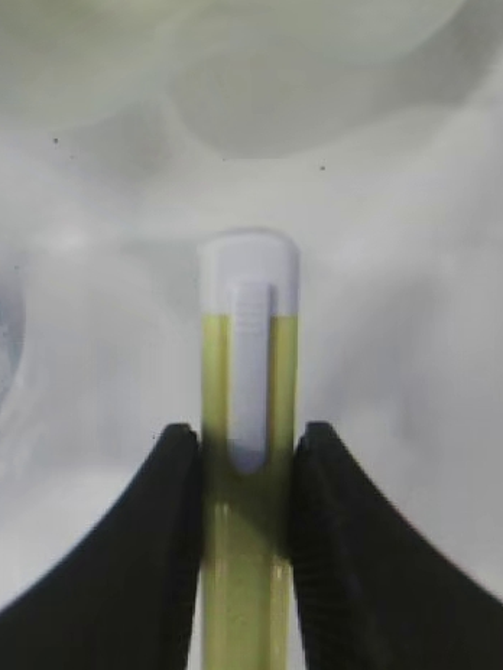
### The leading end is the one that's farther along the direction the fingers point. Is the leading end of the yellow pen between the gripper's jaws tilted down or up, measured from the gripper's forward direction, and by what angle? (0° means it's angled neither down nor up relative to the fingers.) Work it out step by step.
Ends: upper (253, 230); lower (245, 669)
Axis, lower to upper (right, down, forward): [0.02, -1.00, -0.03]
Fingers: [-0.03, -0.46, 0.89]
Result: 64 degrees up

